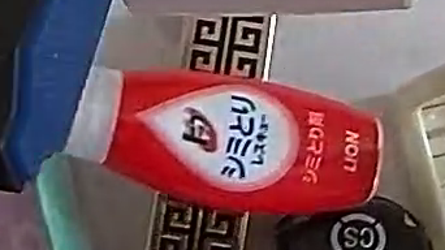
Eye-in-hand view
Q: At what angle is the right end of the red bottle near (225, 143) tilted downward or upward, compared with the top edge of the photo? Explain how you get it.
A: Ends: right (378, 169); left (75, 106)
Result: Downward by 12 deg.
